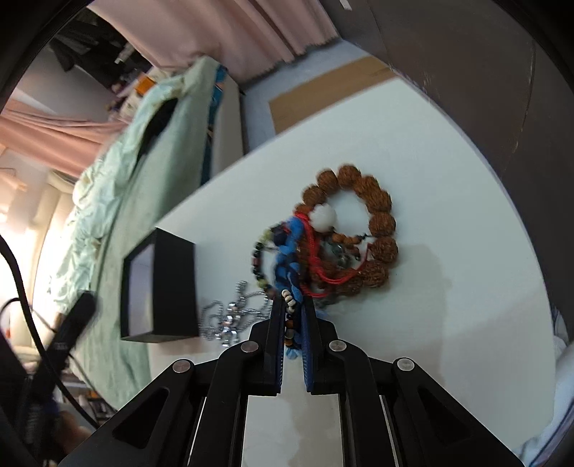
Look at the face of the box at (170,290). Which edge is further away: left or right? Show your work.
Normal (right, down, forward): (0.84, -0.42, -0.34)
Result: Right

